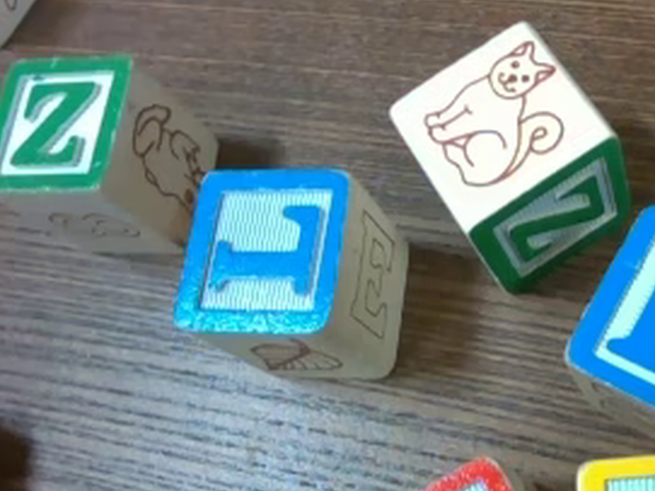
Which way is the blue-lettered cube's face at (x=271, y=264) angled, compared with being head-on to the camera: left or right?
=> Left.
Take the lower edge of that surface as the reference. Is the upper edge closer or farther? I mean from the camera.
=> Farther.
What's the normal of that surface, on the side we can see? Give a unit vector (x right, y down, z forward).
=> [-0.44, -0.39, -0.81]
